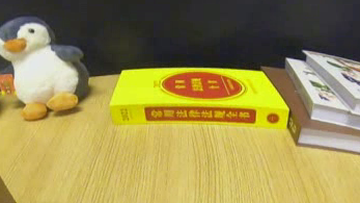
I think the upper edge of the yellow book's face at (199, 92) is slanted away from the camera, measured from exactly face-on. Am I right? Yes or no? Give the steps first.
Normal (right, down, forward): (-0.05, -0.89, -0.45)
Result: yes

